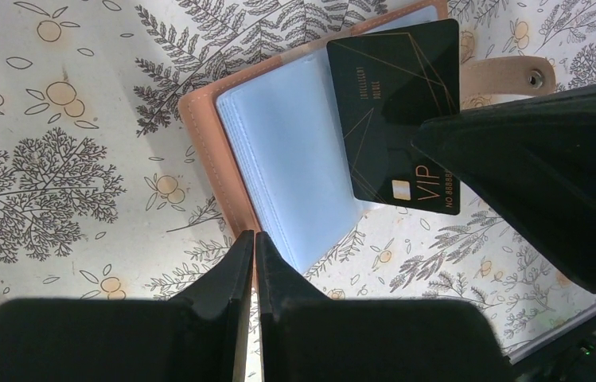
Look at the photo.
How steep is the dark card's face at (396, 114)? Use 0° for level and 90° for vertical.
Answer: 60 degrees.
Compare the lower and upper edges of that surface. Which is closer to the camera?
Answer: The upper edge.
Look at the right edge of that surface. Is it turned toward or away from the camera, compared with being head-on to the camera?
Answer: Toward.
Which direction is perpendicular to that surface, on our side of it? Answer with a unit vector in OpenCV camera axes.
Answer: (-0.57, 0.46, -0.68)
